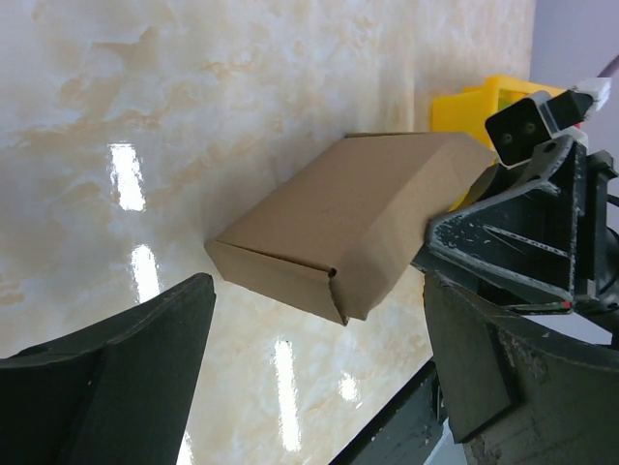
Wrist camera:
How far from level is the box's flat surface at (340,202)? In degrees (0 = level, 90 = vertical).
87°

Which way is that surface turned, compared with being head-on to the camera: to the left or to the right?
to the left

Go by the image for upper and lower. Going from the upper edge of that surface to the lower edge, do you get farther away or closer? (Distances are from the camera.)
closer

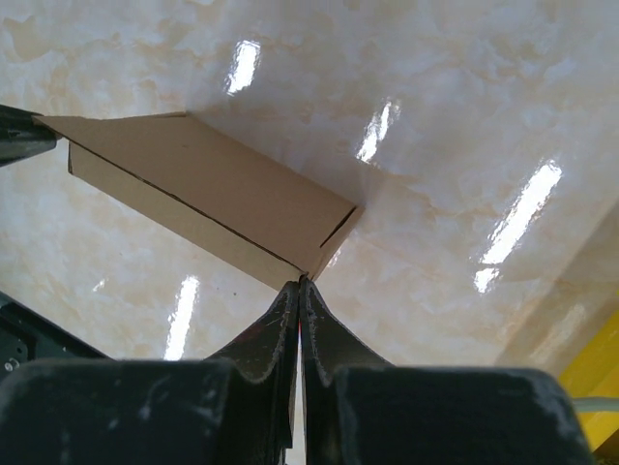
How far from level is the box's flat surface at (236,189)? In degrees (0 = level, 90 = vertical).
88°

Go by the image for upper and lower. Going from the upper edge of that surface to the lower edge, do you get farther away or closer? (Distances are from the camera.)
closer

